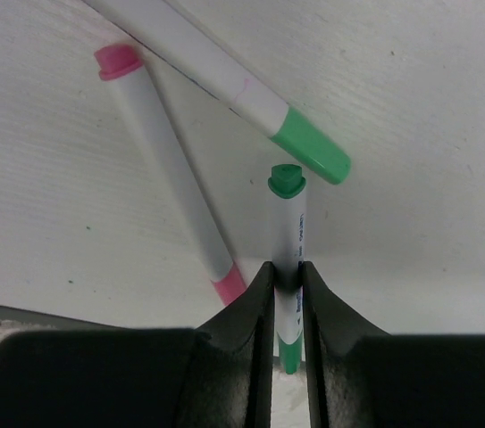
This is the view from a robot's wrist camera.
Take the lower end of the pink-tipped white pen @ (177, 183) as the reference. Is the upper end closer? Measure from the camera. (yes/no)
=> Yes
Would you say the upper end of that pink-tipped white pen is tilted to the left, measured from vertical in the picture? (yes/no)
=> Yes
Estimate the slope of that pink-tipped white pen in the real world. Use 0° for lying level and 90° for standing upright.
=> 1 degree
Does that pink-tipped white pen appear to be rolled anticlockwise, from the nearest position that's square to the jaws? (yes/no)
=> Yes
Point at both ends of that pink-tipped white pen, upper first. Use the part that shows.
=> (108, 46) and (236, 299)
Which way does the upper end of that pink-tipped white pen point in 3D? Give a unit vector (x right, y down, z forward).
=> x=-0.30, y=-0.76, z=-0.58
